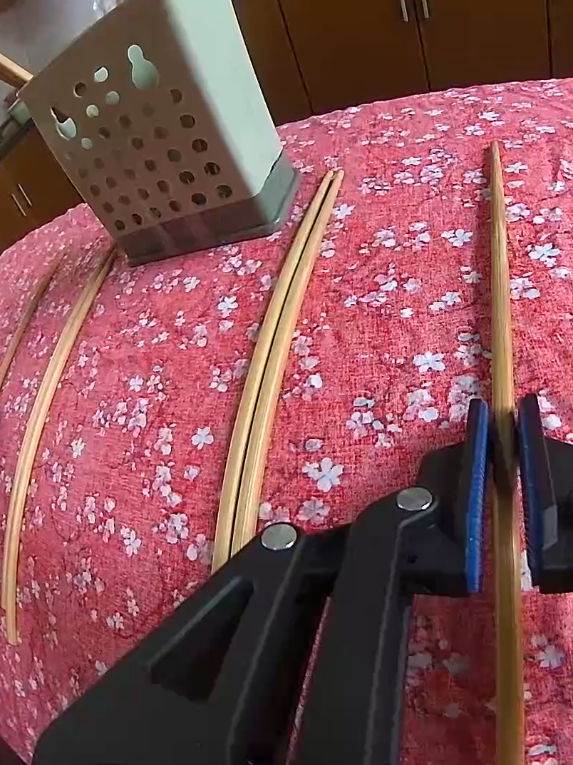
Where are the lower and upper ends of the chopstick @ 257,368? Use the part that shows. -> 218,573 and 329,171
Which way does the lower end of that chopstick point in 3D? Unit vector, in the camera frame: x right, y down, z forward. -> (-0.22, 0.86, -0.45)
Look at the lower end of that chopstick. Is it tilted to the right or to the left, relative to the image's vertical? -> to the left
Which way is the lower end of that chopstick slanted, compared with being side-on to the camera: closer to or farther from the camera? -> closer to the camera
